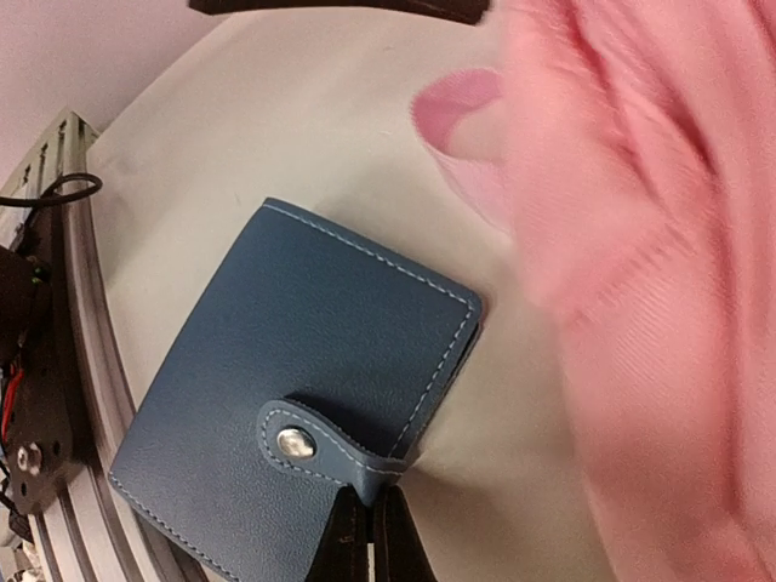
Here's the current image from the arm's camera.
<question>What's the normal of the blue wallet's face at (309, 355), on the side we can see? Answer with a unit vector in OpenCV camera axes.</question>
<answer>x=-0.12, y=-0.26, z=-0.96</answer>
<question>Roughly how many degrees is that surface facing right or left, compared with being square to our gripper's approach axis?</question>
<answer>10° left</answer>
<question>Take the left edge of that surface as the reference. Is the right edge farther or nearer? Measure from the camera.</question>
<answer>nearer</answer>
